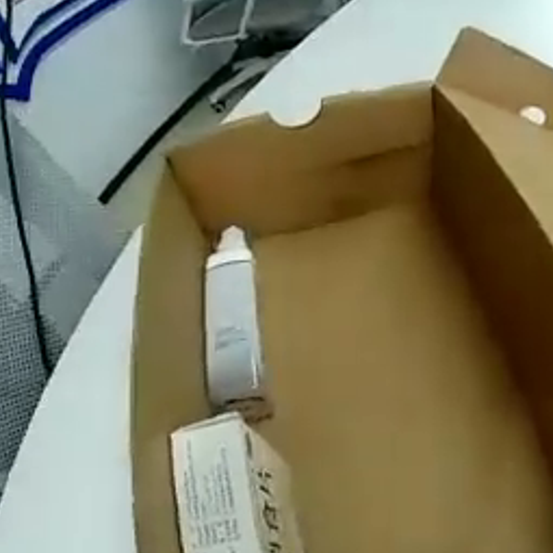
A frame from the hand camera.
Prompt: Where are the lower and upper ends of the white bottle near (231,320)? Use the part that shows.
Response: (237,413) and (229,226)

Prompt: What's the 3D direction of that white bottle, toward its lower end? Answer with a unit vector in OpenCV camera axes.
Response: [0.08, 0.77, -0.63]

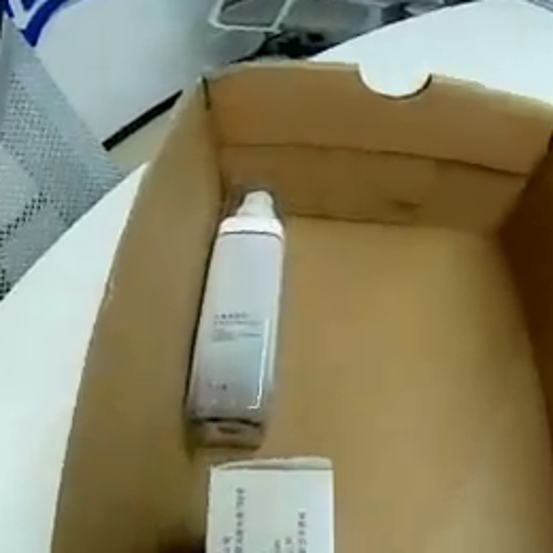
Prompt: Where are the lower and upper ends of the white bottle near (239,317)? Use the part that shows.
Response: (223,445) and (258,191)

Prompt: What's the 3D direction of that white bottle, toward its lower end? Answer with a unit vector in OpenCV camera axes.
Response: [-0.08, 0.78, -0.62]

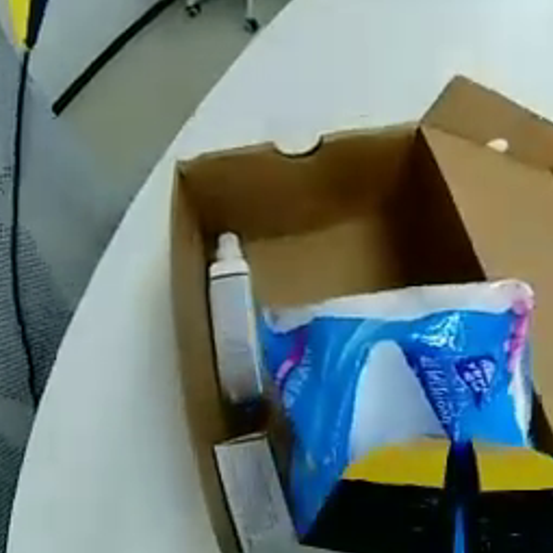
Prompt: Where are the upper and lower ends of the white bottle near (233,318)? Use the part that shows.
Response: (227,232) and (244,404)

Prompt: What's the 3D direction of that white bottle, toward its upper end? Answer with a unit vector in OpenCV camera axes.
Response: [-0.11, -0.88, 0.46]

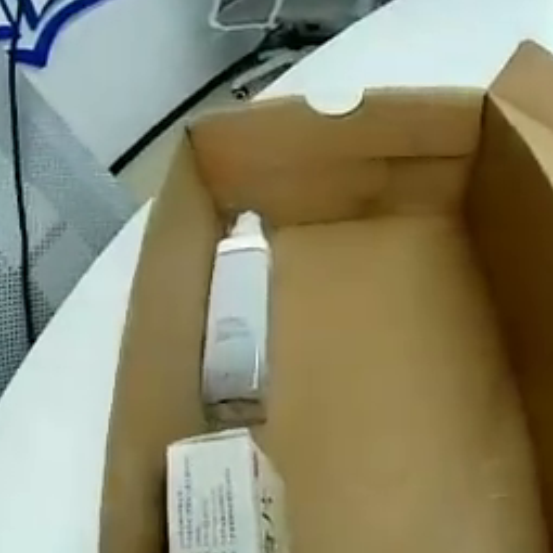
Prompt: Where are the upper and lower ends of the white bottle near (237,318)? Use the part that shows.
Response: (247,213) and (231,424)

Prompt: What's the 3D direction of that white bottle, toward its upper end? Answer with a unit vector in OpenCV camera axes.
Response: [0.03, -0.79, 0.61]

